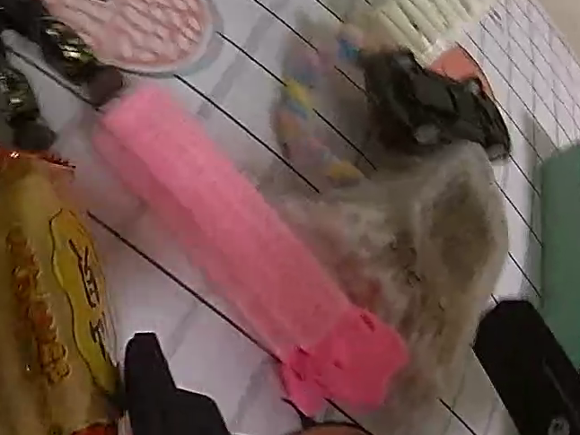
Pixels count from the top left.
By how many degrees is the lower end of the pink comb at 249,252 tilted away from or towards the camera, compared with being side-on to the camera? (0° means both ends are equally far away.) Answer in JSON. {"direction": "away", "degrees": 12}
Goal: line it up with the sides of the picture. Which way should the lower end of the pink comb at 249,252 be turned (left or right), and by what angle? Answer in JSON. {"turn": "left", "degrees": 40}
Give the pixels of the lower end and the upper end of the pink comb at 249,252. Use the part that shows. 373,411 and 115,100
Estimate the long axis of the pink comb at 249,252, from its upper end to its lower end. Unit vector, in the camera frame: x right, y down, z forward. x=0.64, y=0.75, z=0.18
